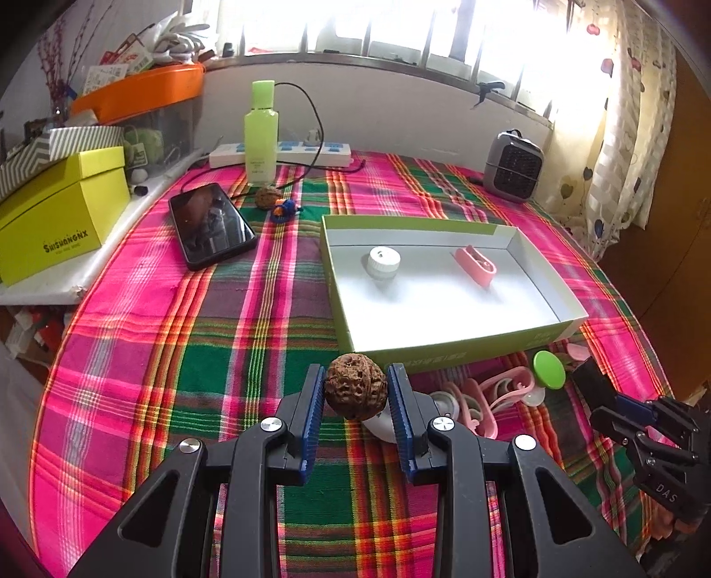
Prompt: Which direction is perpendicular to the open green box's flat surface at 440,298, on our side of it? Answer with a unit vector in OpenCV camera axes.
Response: x=0.13, y=-0.70, z=-0.71

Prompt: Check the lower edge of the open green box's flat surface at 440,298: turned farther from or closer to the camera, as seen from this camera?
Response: Closer to the camera

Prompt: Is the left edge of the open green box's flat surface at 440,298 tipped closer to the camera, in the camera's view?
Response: Yes

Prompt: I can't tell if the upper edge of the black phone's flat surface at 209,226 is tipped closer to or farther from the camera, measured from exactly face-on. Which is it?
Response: Farther from the camera

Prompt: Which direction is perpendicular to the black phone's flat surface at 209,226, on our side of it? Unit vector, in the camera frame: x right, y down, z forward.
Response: x=0.16, y=-0.67, z=-0.73

